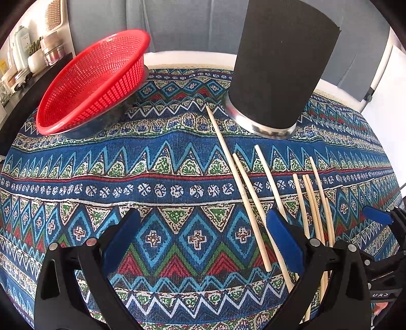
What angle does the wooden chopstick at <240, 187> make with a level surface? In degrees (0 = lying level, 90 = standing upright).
1 deg.
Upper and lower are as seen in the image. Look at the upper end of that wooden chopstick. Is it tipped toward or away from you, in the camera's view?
Away.
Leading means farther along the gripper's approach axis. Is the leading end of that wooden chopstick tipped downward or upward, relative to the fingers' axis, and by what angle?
44 deg up.
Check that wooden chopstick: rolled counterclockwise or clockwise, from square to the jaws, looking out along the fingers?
CCW.
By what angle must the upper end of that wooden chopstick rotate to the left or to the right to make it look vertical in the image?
Turn it 21 deg right.
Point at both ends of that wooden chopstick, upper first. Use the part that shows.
<205, 104> and <269, 271>
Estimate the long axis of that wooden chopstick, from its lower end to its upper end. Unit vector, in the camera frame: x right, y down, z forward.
x=-0.26, y=-0.84, z=0.48
